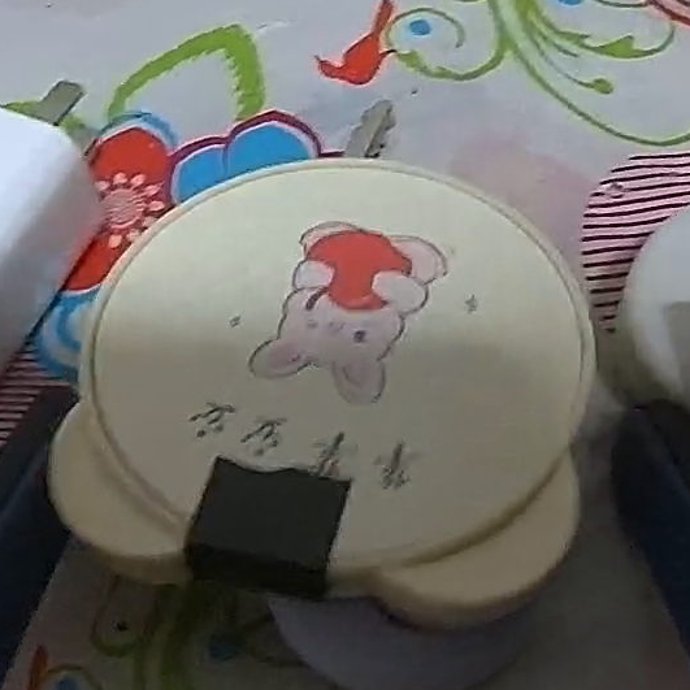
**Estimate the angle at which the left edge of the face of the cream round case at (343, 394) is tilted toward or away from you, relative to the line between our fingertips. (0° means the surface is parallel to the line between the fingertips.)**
Away by 1°

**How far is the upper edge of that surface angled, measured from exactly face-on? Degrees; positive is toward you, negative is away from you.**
-30

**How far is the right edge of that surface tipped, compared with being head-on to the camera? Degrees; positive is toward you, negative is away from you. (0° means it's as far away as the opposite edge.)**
1

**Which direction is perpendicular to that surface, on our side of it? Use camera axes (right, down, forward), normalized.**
(-0.01, -0.55, -0.84)

